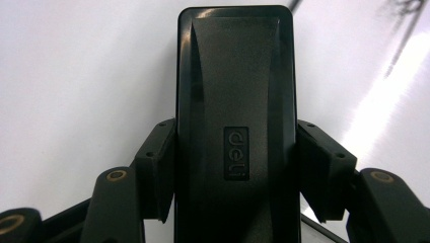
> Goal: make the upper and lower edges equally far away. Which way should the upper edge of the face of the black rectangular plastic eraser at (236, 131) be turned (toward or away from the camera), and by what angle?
turn it toward the camera by 3°
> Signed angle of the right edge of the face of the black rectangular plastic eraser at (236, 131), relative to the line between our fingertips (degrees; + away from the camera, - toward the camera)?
-2
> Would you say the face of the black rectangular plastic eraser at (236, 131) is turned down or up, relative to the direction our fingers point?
up
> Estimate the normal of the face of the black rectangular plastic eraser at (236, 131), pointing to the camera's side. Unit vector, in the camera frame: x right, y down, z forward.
x=-0.03, y=-0.10, z=-0.99
